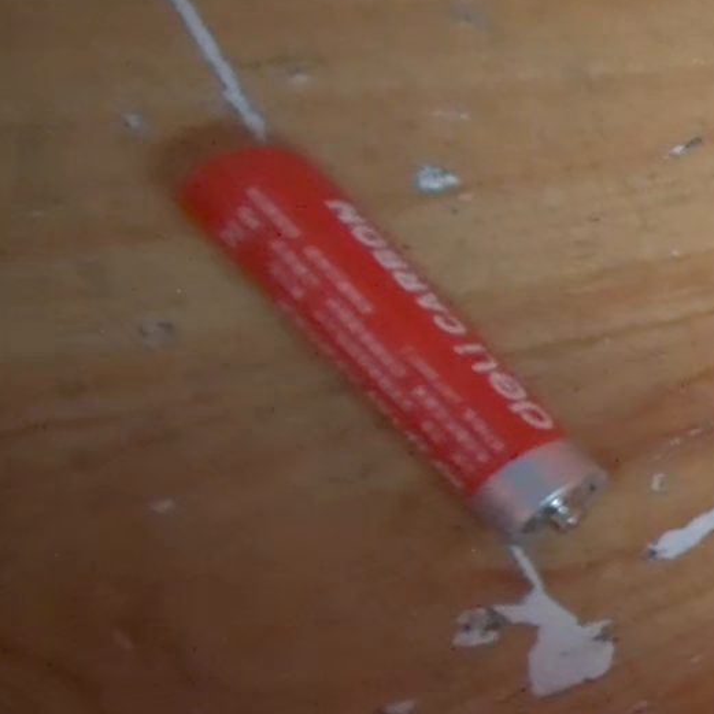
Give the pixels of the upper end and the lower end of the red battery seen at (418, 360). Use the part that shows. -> (221, 154) and (575, 523)
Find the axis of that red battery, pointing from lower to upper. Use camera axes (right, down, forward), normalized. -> (-0.56, -0.74, 0.38)
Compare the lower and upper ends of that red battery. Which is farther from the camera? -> the upper end
